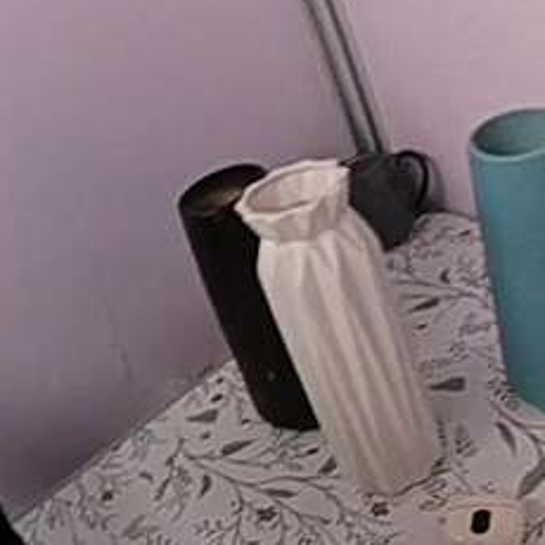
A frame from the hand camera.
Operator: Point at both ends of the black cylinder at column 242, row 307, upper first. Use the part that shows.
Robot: column 194, row 177 and column 289, row 436
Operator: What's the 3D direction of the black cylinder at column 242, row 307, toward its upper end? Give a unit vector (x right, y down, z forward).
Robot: x=-0.29, y=-0.84, z=-0.45
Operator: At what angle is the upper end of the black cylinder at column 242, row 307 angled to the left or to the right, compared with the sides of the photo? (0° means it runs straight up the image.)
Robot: Left by 20 degrees.
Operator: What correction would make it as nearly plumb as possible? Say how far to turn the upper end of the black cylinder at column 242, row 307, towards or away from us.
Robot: Turn it towards us by 2 degrees.
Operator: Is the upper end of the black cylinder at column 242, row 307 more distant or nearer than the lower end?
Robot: Nearer.
